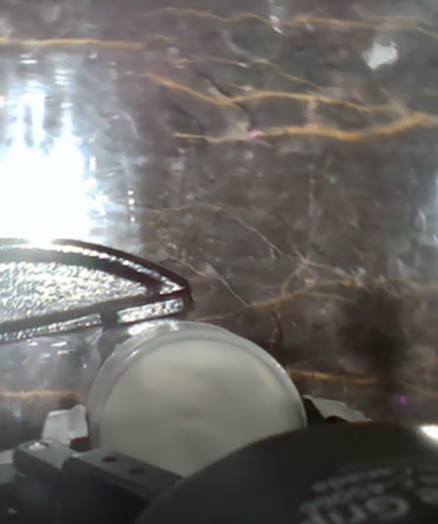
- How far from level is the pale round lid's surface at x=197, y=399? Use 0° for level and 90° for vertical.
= 4 deg
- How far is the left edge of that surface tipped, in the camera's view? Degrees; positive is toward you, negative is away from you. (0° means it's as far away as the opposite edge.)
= 8
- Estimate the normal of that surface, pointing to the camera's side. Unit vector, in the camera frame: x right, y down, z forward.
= [0.17, -0.01, -0.99]
